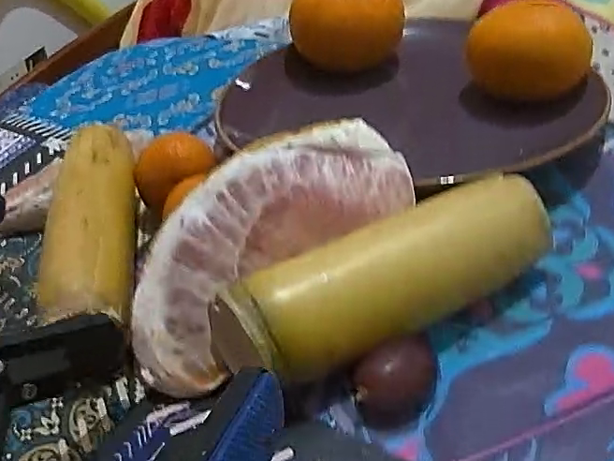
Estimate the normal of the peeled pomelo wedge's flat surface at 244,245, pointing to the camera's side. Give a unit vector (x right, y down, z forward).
x=0.08, y=-0.21, z=-0.97

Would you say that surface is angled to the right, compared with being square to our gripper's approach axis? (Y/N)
Y

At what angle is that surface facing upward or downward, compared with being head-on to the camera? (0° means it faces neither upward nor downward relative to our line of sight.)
11° upward

